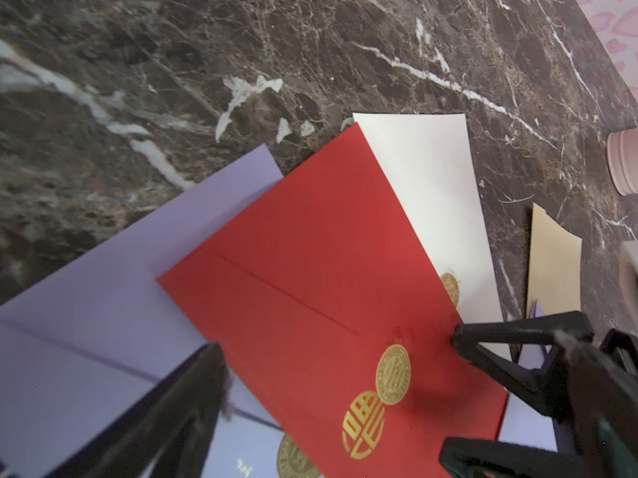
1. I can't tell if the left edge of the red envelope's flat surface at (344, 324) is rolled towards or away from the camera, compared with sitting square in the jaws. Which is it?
Towards.
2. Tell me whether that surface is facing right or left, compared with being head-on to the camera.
Right.
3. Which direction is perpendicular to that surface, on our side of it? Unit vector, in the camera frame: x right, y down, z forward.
x=0.50, y=-0.02, z=-0.86
